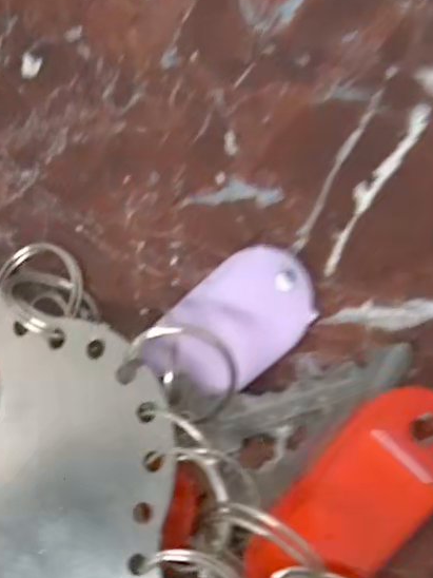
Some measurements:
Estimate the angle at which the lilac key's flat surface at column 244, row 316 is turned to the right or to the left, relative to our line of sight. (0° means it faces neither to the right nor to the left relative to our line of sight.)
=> 3° left
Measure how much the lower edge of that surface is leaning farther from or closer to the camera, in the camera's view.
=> 11° closer
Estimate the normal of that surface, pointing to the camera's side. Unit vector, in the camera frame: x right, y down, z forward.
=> x=-0.09, y=-0.23, z=-0.97
